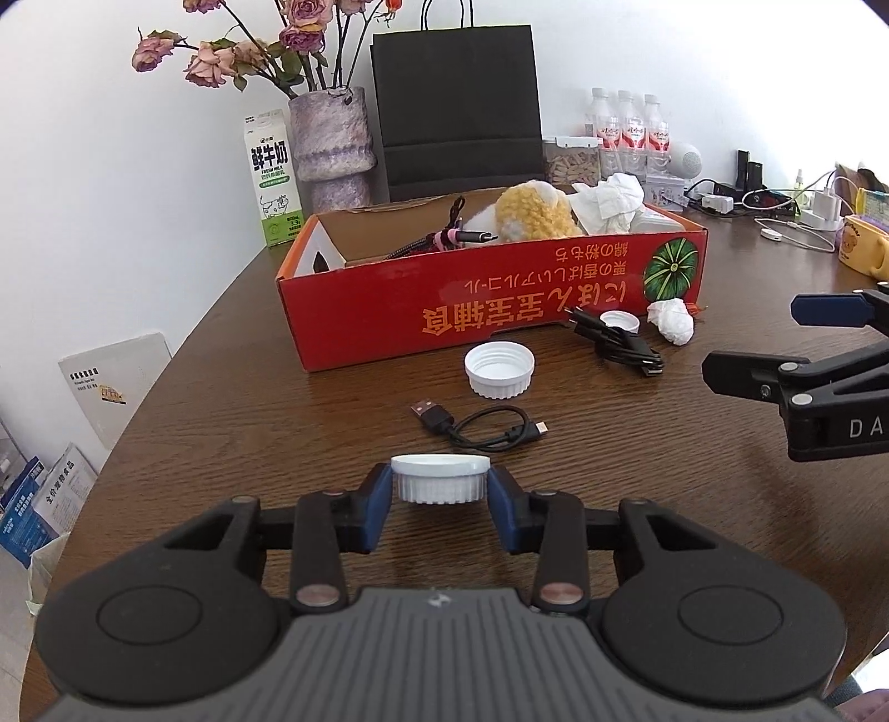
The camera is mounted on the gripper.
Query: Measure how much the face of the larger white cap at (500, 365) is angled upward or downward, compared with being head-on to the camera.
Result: 51° upward
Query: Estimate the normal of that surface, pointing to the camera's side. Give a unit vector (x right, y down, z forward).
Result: x=-0.02, y=-0.78, z=-0.63
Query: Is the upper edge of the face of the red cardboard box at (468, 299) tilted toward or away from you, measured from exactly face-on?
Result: toward me
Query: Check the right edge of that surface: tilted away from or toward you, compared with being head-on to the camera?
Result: away from me
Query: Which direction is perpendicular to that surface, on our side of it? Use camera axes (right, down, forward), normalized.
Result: x=0.18, y=0.56, z=-0.81
